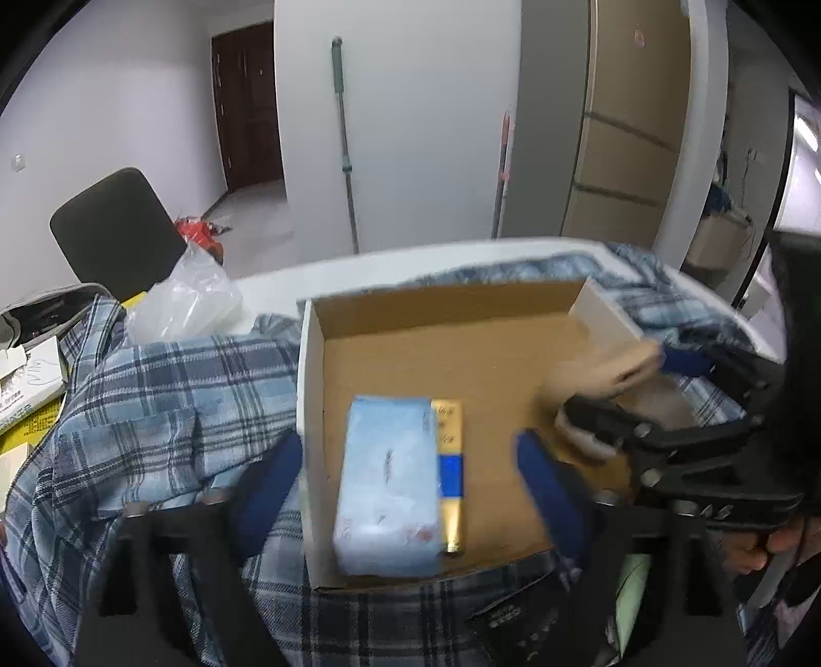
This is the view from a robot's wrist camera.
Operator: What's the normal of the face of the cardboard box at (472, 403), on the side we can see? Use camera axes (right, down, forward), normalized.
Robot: [0.04, -0.73, -0.69]
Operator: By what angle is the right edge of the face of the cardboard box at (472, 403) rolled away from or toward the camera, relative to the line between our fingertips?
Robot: away by 2°
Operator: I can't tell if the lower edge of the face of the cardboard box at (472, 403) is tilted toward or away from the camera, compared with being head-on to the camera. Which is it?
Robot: toward
